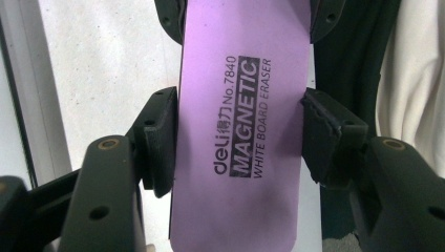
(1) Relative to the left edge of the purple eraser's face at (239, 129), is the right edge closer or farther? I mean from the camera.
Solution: Farther.
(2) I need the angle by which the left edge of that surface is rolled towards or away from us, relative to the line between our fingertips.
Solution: 4° towards.
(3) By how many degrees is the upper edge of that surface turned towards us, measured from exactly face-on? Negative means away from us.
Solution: 4
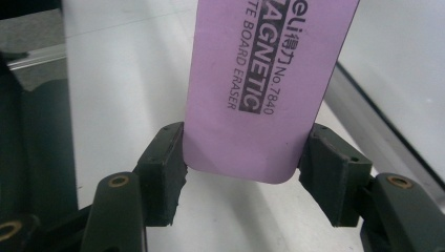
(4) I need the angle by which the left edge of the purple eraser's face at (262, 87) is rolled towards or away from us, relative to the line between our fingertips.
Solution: 4° away.
